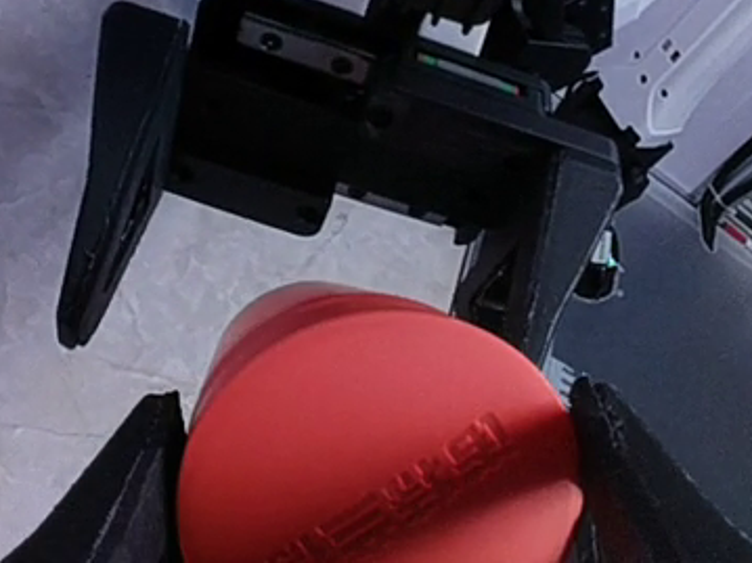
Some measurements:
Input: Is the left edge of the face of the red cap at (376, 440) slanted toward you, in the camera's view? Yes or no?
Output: Yes.
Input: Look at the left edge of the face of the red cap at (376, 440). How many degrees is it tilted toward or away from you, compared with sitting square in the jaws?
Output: 9 deg toward.
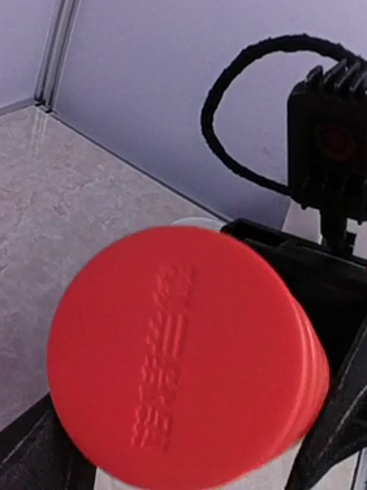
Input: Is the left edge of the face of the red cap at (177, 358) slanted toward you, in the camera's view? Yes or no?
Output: No.
